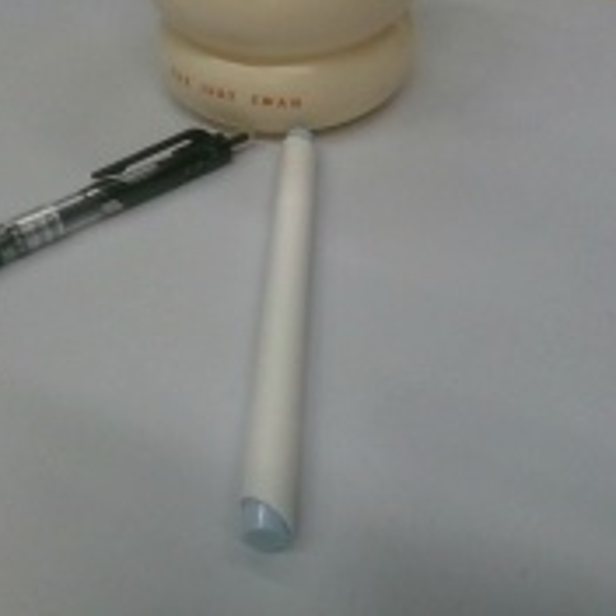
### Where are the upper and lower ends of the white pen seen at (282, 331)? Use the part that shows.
(299, 130) and (263, 551)

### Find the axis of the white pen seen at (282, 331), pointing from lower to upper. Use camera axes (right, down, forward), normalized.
x=0.04, y=-0.75, z=0.66

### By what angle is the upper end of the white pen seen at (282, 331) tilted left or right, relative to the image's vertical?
5° right.

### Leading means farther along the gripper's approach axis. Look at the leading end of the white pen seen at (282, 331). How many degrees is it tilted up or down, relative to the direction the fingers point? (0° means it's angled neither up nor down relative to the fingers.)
22° up.

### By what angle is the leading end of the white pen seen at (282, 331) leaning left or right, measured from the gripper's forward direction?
5° right.

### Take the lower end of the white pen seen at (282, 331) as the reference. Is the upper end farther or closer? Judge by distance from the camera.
Farther.

